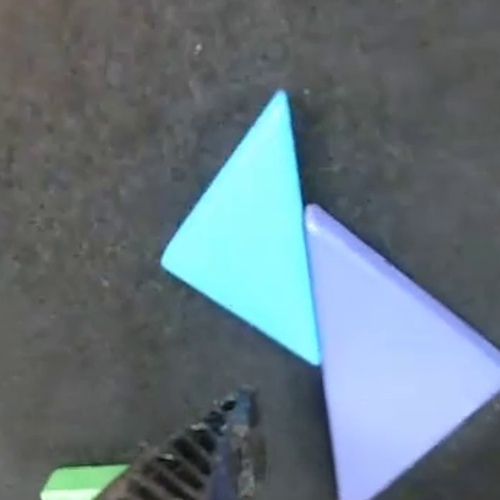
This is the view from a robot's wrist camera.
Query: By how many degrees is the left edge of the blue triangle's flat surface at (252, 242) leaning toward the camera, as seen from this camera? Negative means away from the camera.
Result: -6
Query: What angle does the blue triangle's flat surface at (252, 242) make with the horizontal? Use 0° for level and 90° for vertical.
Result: 2 deg
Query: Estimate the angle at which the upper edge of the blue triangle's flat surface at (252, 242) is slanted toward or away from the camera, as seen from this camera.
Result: 20 deg toward the camera
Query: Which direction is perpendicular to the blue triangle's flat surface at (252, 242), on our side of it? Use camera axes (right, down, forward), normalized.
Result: x=-0.10, y=0.36, z=-0.93
